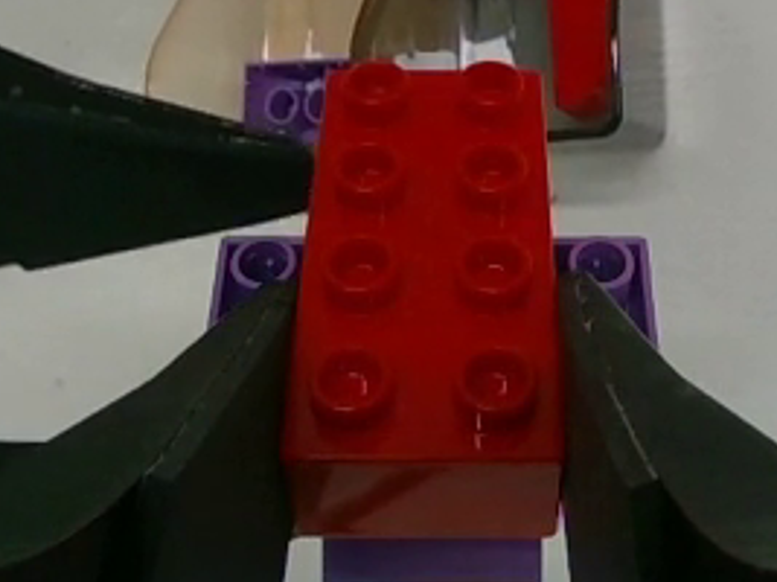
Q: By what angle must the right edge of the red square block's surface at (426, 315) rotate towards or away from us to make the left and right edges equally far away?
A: 0°
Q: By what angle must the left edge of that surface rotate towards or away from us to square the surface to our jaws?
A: turn it 3° away from us
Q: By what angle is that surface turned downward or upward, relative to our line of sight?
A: 35° up
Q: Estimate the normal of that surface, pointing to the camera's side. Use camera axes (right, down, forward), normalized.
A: x=-0.02, y=-0.59, z=-0.81
